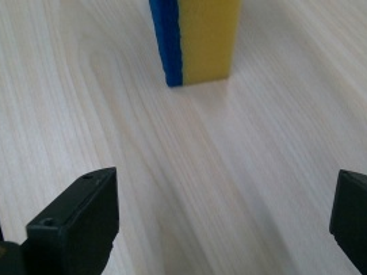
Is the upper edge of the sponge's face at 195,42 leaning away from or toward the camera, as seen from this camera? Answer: Toward the camera.
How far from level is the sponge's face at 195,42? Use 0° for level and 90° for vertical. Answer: 85 deg.
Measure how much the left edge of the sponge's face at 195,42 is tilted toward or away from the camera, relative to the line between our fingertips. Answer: Toward the camera by 10 deg.
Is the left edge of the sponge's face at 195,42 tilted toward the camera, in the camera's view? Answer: Yes.
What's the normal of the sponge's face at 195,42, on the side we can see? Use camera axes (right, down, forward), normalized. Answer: x=0.15, y=0.87, z=-0.47
